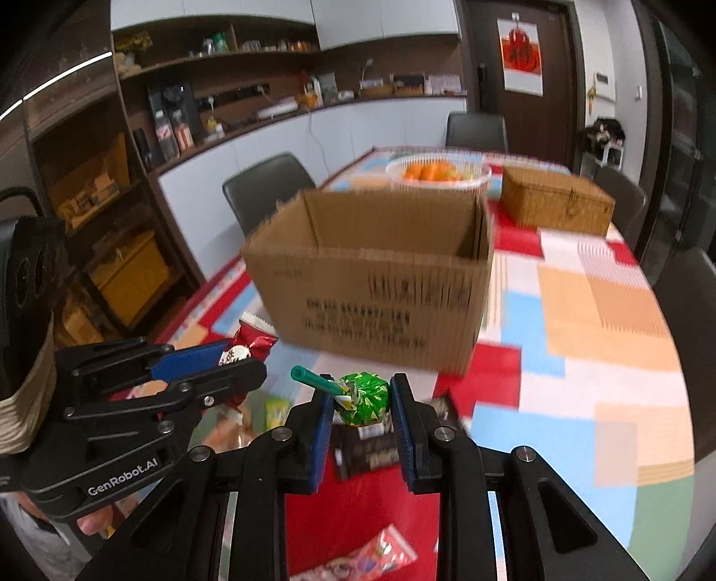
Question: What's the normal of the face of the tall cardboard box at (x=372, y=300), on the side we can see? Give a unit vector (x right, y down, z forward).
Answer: x=-0.34, y=0.66, z=-0.67

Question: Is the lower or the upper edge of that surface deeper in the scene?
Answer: Lower

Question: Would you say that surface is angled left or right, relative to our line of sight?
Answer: Left

